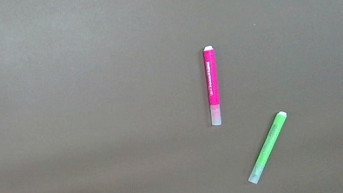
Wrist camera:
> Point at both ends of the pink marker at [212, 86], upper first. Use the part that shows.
[208, 46] and [217, 125]
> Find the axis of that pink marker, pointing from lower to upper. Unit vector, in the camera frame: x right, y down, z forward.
x=-0.15, y=-0.98, z=-0.15
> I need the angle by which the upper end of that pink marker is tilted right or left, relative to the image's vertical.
7° left.
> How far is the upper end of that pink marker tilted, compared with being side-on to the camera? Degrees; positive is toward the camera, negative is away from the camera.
8
